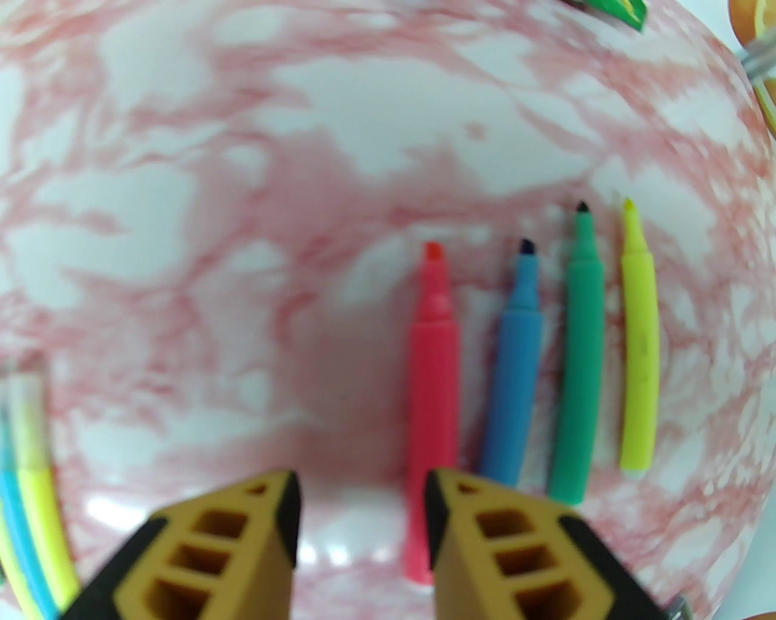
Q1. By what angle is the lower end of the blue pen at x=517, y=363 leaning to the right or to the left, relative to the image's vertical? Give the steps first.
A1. Ends: lower x=496, y=485; upper x=527, y=239
Result: Left by 7 deg

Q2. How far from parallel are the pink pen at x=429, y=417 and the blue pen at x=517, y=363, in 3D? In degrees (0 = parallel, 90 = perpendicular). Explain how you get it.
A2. Ends: lower x=410, y=583; upper x=438, y=242
Axis, upper to lower (right, down, forward): (-0.05, 1.00, -0.08)
Other ends: upper x=527, y=239; lower x=496, y=485
Other axis, lower to upper: (0.14, -0.98, 0.13)
Result: 6 deg

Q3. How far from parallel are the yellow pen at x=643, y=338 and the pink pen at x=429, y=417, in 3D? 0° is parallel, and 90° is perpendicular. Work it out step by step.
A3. Ends: upper x=628, y=198; lower x=633, y=477
Axis, lower to upper (right, down, forward): (-0.02, -1.00, 0.08)
Other ends: upper x=438, y=242; lower x=410, y=583
Other axis, lower to upper: (0.05, -1.00, 0.08)
Result: 4 deg

